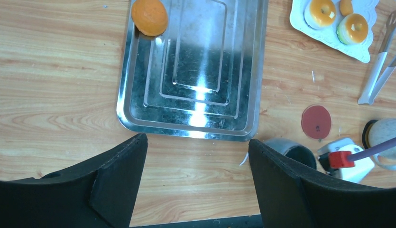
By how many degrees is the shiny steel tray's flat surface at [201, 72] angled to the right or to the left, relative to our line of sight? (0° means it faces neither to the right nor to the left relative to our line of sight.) 19 degrees right.
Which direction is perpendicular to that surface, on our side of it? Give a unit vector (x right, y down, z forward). [0.30, -0.04, -0.95]
